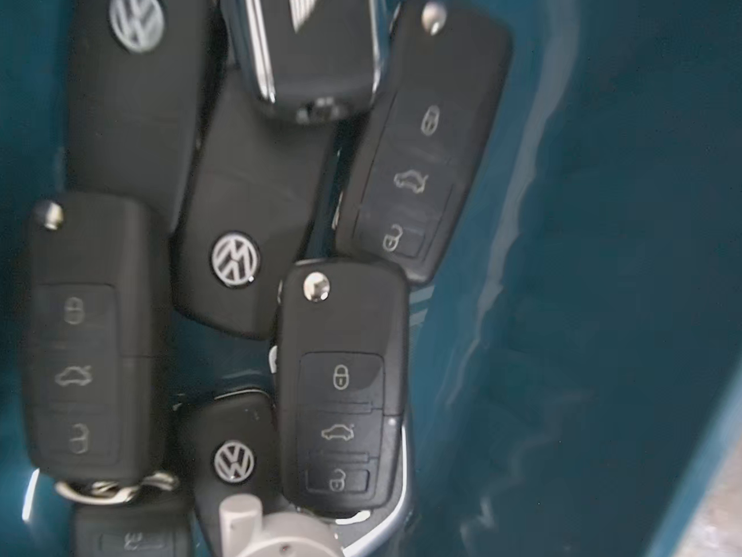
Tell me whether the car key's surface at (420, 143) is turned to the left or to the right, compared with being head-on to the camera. right
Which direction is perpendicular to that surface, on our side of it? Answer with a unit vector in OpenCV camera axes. x=0.23, y=-0.01, z=-0.97
